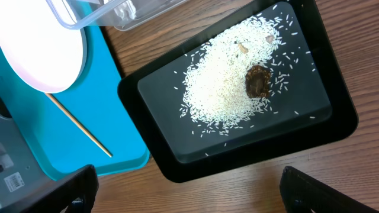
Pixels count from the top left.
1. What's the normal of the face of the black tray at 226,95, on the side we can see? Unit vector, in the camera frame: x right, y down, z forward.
(-0.27, 0.31, -0.91)
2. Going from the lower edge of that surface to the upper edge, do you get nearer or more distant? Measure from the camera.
Nearer
